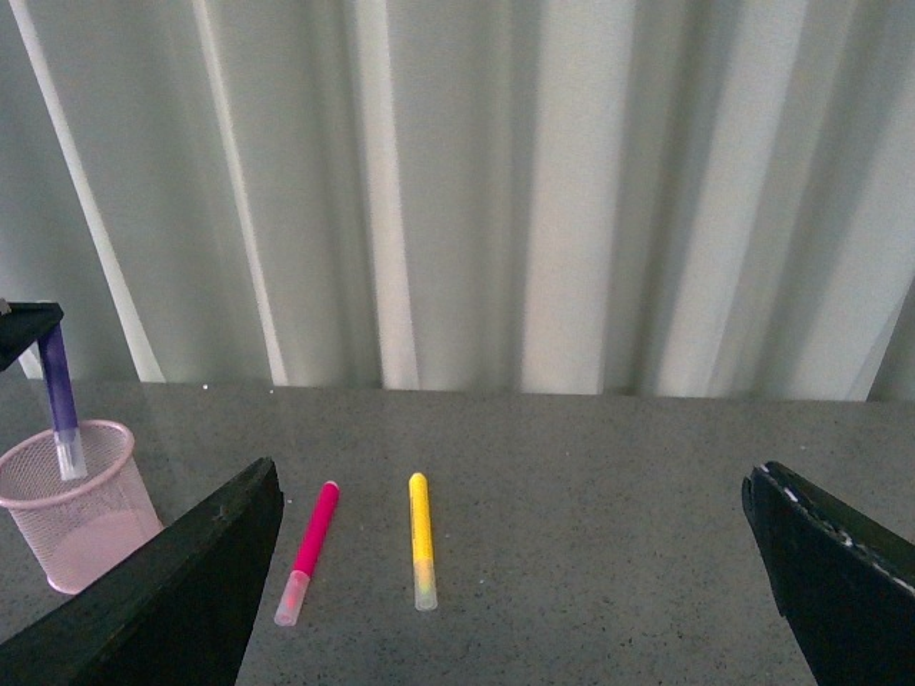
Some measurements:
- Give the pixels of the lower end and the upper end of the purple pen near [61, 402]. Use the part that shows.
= [74, 478] and [48, 326]
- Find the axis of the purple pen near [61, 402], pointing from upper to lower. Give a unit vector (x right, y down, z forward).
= [-0.23, 0.83, 0.51]
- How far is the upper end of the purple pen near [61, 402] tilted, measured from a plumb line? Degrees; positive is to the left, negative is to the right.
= -8
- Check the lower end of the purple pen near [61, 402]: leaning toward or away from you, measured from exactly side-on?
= away
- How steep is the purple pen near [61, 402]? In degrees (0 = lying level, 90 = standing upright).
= 75°
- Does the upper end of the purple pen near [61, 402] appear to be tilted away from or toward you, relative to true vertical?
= toward
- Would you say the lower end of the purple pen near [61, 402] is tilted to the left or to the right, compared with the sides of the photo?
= right
